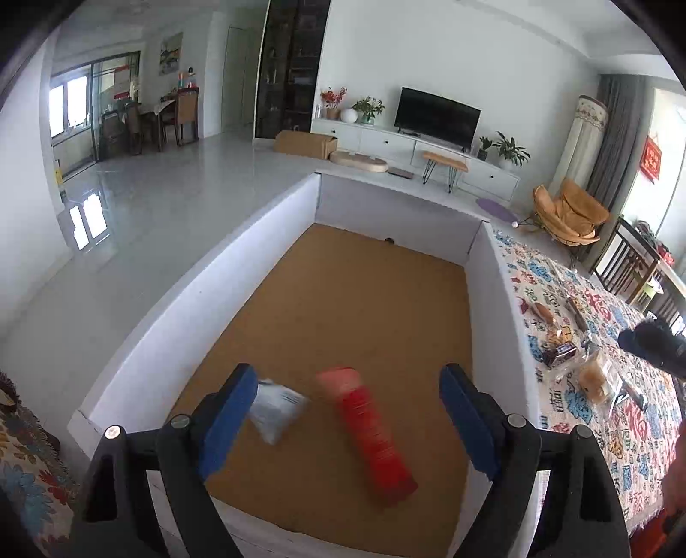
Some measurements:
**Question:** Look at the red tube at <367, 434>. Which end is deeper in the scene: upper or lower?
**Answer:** the upper end

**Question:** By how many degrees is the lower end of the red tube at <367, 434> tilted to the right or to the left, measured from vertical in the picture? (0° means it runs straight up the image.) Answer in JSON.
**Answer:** {"direction": "right", "degrees": 26}

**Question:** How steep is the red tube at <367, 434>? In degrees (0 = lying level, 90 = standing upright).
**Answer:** 0 deg

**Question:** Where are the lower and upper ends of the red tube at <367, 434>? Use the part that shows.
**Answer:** <401, 501> and <336, 365>

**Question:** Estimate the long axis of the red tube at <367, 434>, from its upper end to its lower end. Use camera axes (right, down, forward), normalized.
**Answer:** x=0.37, y=0.65, z=-0.66

